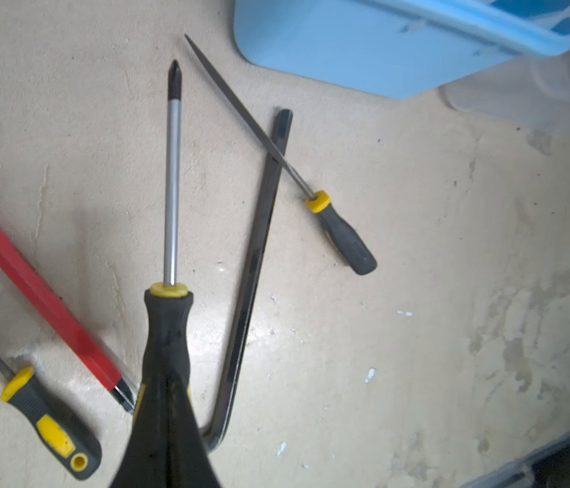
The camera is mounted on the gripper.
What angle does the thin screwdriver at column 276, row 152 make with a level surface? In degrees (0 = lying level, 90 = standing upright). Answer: 2 degrees
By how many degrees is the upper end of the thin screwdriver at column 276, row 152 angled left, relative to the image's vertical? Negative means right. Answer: 39
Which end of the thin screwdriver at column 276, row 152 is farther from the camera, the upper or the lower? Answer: lower
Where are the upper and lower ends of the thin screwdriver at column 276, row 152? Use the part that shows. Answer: column 183, row 38 and column 372, row 271
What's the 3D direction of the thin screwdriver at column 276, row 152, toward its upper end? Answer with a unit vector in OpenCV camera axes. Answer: (-0.58, -0.69, -0.43)
